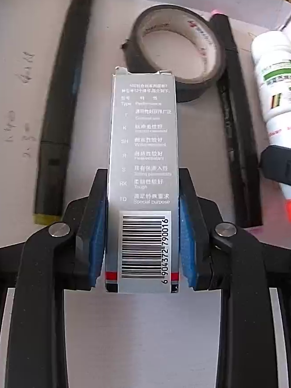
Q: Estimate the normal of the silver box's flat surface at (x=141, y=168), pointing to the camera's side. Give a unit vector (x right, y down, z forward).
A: x=0.07, y=-0.13, z=-0.99
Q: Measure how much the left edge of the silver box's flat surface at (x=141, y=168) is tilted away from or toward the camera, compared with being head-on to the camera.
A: 4° toward.
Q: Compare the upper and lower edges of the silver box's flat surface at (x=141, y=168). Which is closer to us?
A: Lower.
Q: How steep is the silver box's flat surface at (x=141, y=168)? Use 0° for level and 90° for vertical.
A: 12°.
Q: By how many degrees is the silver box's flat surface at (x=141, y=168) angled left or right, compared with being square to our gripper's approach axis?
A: 3° right.
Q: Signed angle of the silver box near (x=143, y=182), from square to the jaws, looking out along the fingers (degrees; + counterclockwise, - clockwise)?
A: -2
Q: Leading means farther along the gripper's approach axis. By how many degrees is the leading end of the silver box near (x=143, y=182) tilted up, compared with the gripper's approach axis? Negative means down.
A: 50
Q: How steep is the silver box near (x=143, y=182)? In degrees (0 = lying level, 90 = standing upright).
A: 2°.
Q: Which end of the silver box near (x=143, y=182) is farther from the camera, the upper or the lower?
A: Upper.
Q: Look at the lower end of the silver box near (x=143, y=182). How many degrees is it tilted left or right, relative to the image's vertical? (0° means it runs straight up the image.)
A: 2° left.
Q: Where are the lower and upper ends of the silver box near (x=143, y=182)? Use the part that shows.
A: (x=140, y=294) and (x=146, y=69)
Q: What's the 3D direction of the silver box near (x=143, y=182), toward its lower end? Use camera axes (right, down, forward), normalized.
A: x=-0.03, y=0.99, z=-0.12
